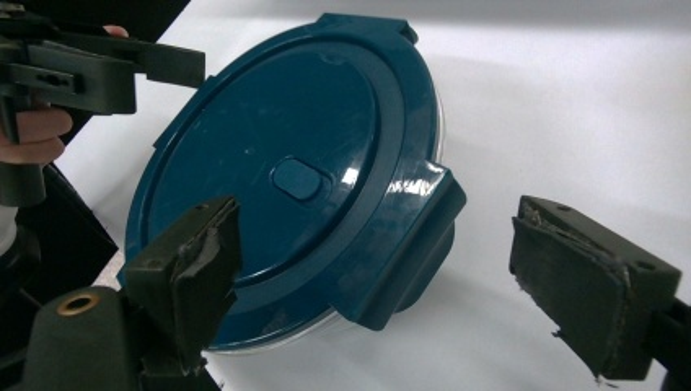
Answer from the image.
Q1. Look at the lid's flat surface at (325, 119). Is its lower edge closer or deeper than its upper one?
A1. Closer.

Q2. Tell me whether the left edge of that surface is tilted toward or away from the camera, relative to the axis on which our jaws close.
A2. Away.

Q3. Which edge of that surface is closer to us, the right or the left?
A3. Right.

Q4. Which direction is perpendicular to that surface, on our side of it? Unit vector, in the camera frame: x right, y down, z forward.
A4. (-0.45, -0.43, -0.78)

